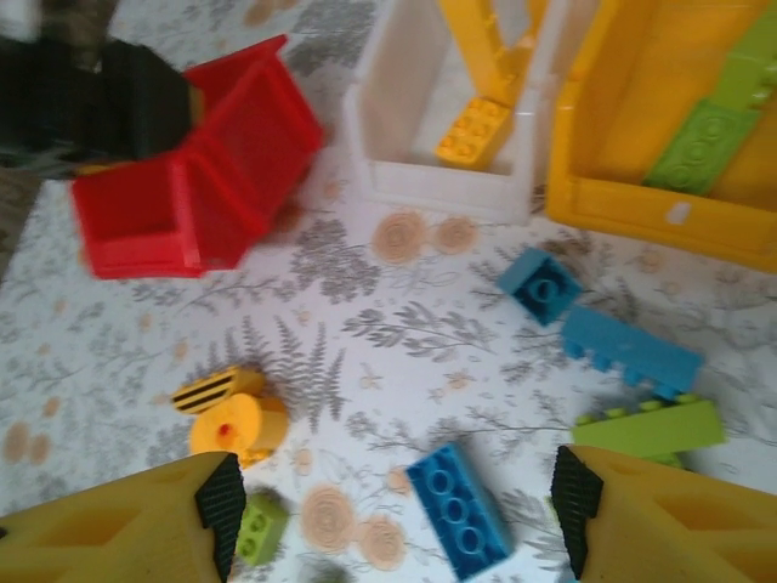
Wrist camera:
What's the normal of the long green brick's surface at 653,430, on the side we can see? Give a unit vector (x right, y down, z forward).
[-0.42, -0.27, -0.87]
